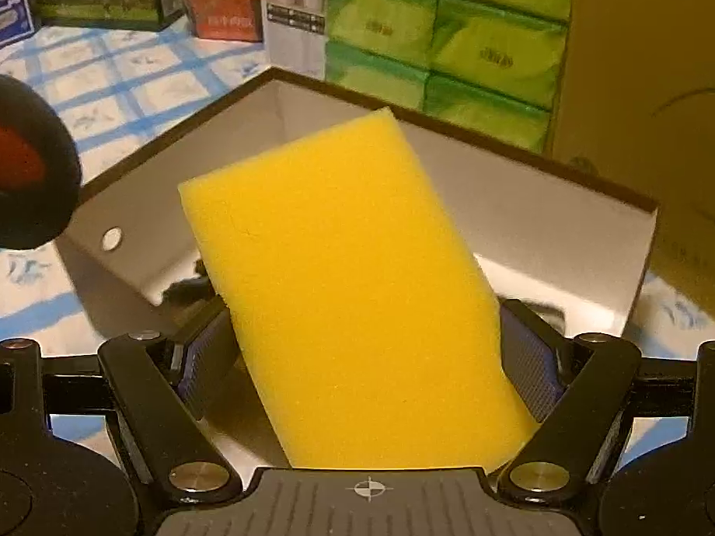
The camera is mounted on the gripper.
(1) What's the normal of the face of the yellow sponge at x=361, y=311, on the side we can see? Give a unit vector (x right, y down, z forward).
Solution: (0.01, -0.32, -0.95)
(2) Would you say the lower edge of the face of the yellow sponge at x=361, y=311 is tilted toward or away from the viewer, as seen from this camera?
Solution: Toward
